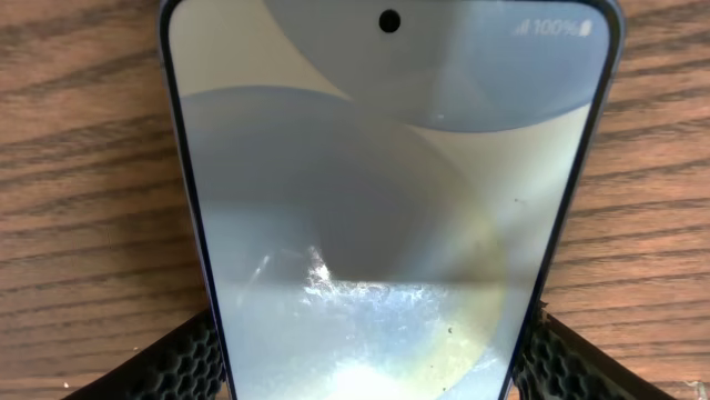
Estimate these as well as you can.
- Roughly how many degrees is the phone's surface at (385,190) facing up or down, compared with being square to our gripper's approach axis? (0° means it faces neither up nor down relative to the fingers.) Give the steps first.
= Normal (right, down, forward): (-0.03, 0.45, -0.89)
Fingers: (0.01, -0.44, 0.90)
Result: 1° down.
